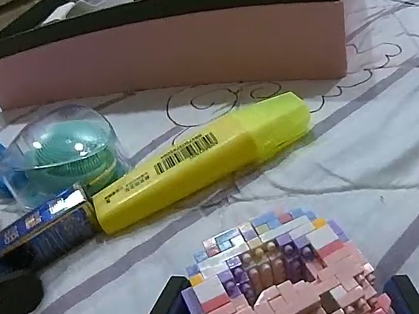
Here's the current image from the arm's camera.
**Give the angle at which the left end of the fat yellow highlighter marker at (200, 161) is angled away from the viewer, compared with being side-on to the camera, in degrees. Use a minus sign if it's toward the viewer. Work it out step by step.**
Ends: left (97, 220); right (306, 105)
Axis, right to left (right, down, forward): x=-0.87, y=0.48, z=-0.10
Result: -5

